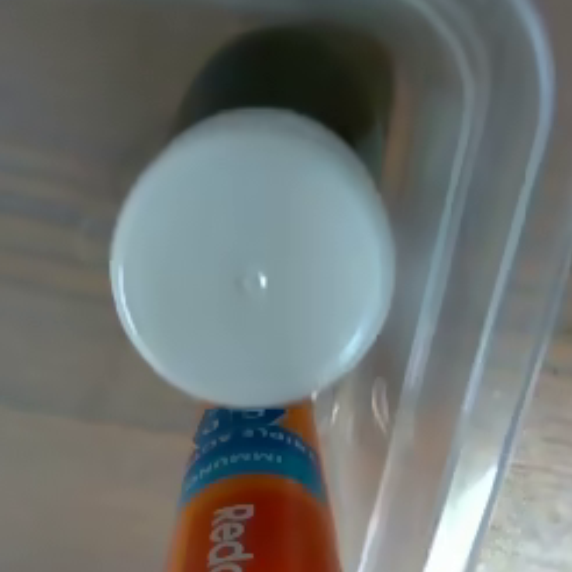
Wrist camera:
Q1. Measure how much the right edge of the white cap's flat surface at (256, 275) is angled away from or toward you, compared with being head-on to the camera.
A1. Toward me by 3 degrees

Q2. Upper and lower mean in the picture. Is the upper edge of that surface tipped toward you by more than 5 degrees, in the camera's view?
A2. Yes

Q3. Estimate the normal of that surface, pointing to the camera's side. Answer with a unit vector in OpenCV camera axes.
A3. (-0.02, 0.25, -0.97)

